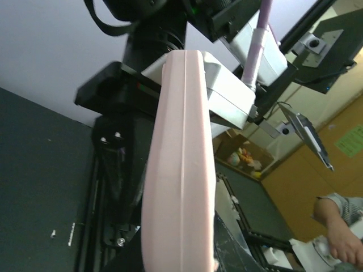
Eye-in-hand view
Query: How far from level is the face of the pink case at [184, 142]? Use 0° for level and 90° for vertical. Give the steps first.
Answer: Normal (right, down, forward): [-0.05, -0.59, -0.80]
Up: [0.61, -0.70, -0.37]
Result: 47 degrees
